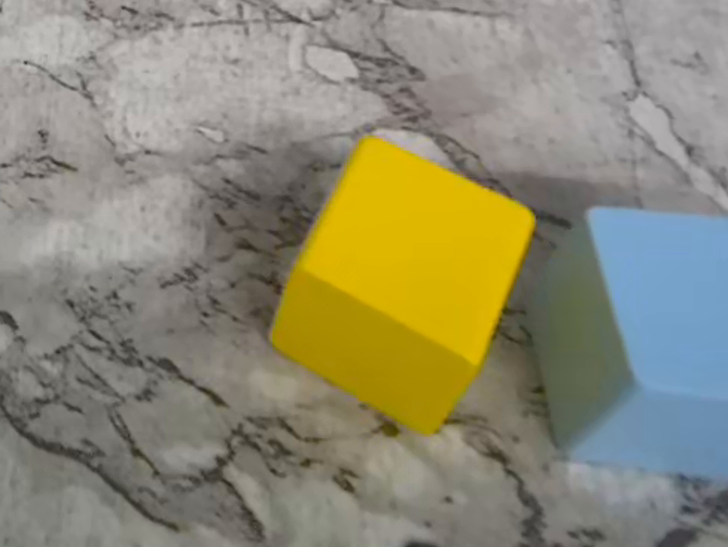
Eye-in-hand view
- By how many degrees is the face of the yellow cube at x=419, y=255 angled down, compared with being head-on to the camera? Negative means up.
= -26
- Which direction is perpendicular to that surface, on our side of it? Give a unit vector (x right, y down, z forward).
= x=0.25, y=-0.40, z=-0.88
